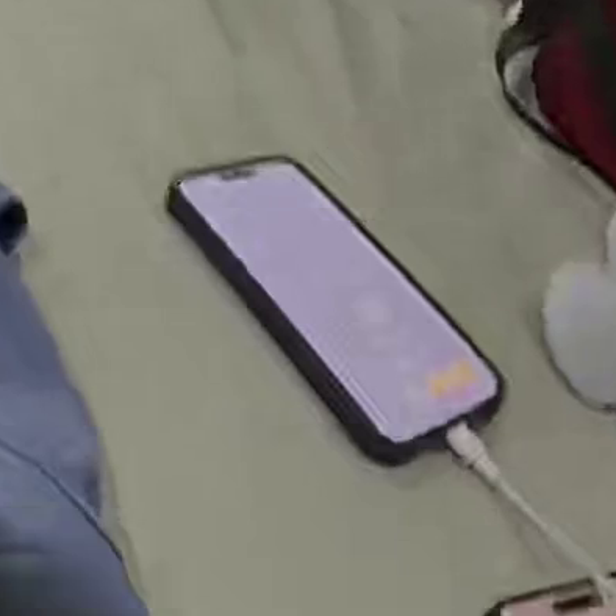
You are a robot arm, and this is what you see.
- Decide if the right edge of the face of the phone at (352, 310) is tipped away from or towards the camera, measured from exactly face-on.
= away from the camera
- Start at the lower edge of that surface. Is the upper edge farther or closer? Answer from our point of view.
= farther
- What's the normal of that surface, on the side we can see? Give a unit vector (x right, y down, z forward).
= x=0.36, y=-0.70, z=-0.61
